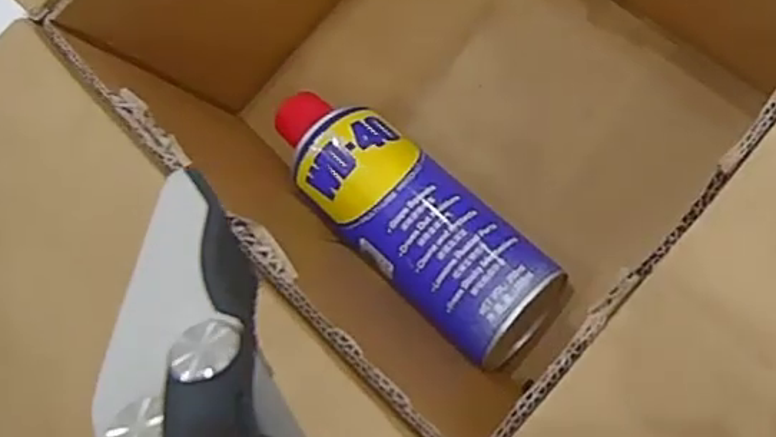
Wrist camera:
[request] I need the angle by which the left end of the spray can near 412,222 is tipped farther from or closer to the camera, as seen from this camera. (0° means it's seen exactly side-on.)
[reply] farther by 24°
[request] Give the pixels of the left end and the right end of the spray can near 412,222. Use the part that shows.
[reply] 284,102 and 536,337
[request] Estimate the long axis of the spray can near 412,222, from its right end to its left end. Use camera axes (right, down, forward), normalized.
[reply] (-0.65, -0.63, 0.41)
